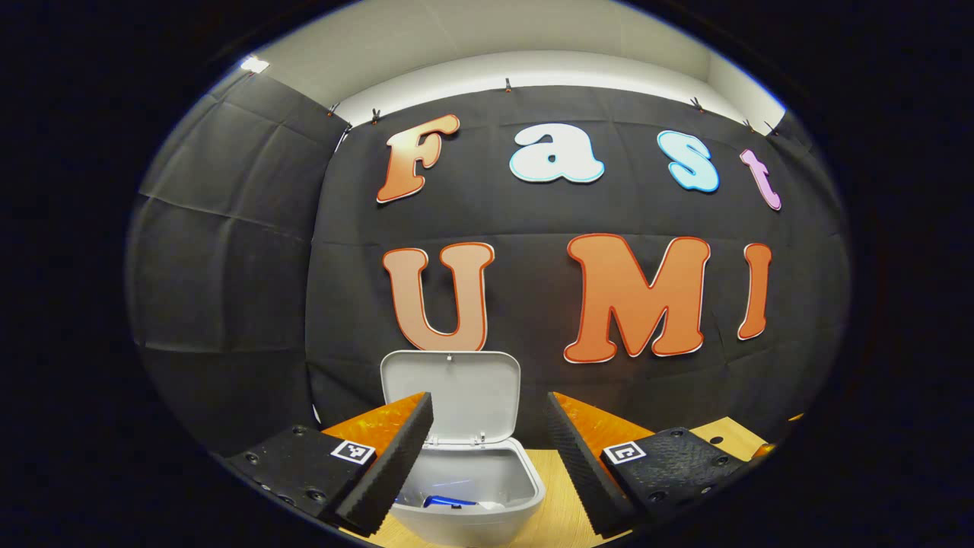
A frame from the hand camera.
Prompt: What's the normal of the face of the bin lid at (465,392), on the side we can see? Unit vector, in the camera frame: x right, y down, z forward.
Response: [0.14, -0.02, -0.99]

